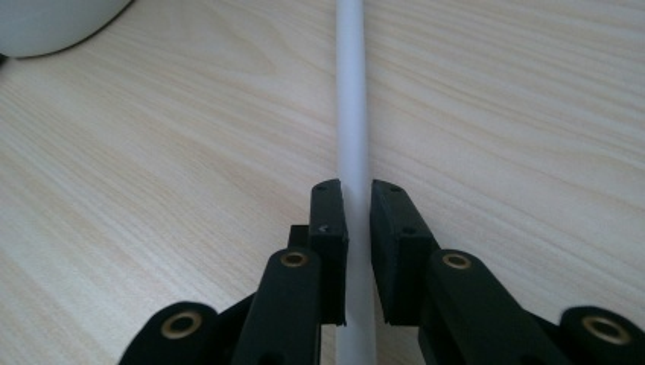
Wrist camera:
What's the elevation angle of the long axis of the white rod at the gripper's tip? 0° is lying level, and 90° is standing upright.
4 deg
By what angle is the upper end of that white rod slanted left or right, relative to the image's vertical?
left by 3 deg
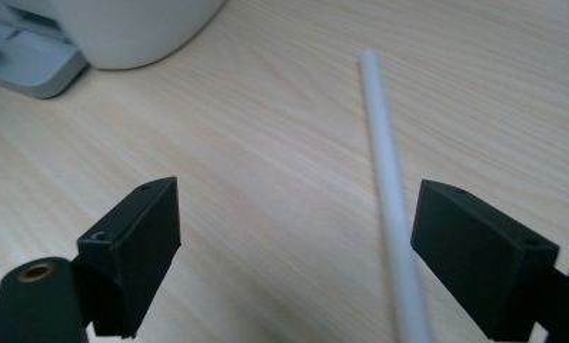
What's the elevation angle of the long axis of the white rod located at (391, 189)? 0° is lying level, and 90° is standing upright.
2 deg
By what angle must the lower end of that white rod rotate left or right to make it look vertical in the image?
turn it left by 10 deg
